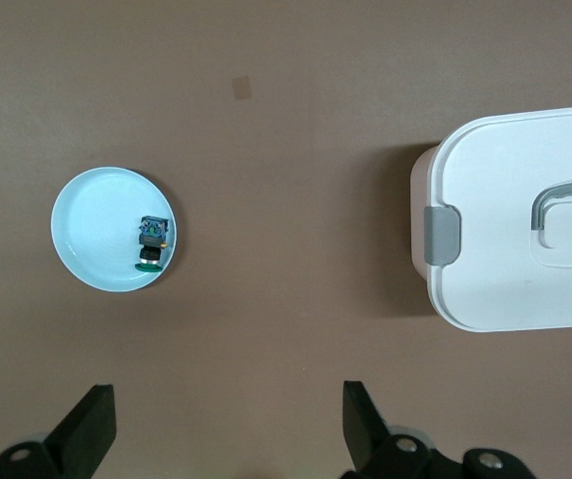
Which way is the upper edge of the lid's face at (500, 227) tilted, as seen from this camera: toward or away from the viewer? toward the viewer
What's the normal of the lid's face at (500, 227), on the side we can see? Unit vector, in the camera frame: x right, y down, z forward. (0.04, 0.18, -0.98)
